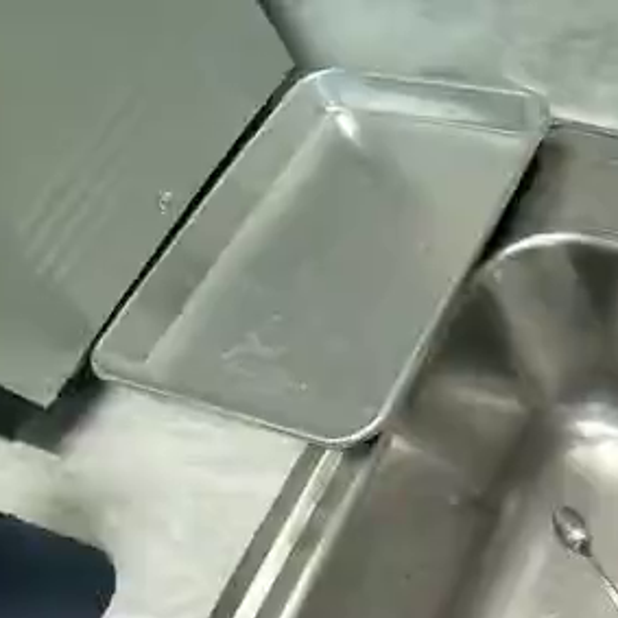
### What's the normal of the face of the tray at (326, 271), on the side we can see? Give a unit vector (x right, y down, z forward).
(-0.51, -0.61, -0.61)

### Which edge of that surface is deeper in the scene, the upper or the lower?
Upper.

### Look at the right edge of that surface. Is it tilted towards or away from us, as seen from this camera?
Towards.

